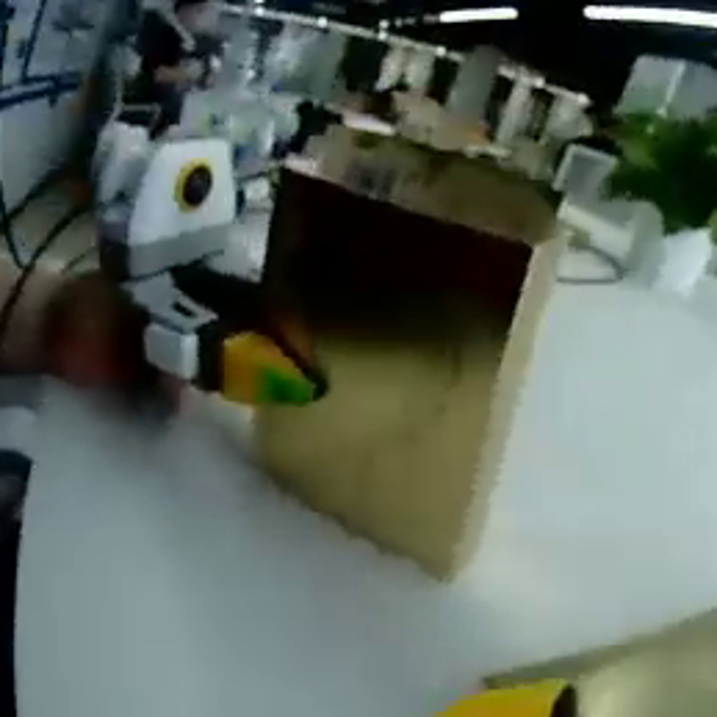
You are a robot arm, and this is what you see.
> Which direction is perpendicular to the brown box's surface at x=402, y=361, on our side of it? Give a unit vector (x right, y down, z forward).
[-0.58, 0.28, -0.76]
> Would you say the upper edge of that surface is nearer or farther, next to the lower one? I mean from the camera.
Nearer.
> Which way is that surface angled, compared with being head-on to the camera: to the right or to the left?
To the left.
